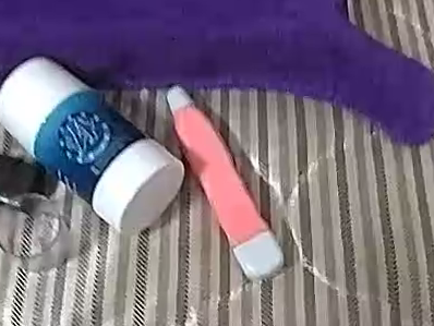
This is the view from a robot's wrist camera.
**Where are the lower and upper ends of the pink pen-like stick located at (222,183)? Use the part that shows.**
(270,277) and (174,88)

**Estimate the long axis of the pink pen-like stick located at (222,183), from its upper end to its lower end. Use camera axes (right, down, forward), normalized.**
[0.42, 0.81, -0.41]

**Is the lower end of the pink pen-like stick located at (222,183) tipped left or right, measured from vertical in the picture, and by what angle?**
right by 27°

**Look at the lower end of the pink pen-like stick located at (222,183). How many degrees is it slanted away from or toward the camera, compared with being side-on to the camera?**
toward by 23°

